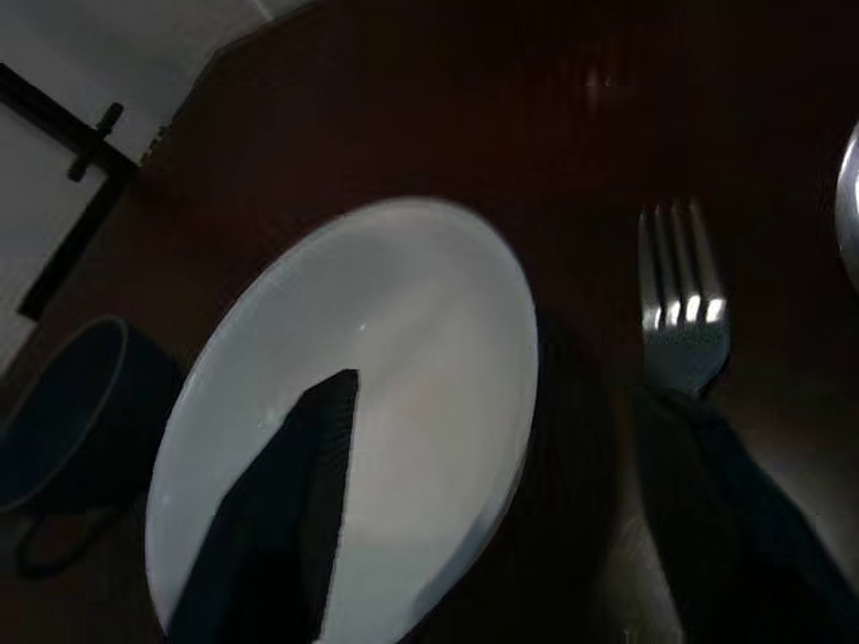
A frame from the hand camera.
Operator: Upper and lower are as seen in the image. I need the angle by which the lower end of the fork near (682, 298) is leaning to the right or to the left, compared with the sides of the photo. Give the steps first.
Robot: Ends: lower (691, 394); upper (672, 203)
Result: 6° right
